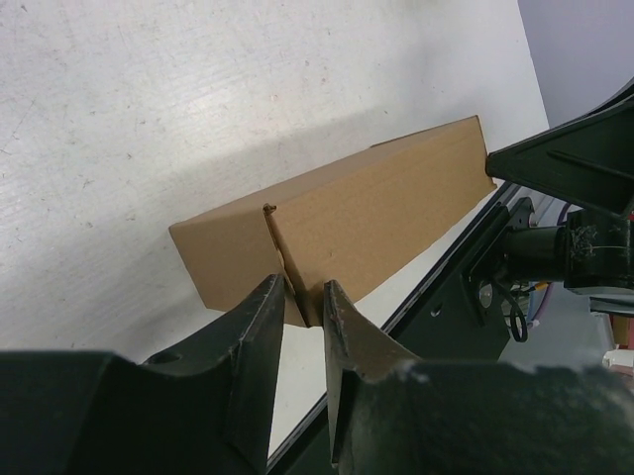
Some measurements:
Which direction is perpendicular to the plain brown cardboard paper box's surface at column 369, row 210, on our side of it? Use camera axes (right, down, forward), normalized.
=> (0.66, -0.09, -0.75)
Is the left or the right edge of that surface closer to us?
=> Left.
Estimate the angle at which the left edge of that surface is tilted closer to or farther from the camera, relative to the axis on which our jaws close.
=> Closer by 42 degrees.
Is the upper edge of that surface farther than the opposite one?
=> Yep.
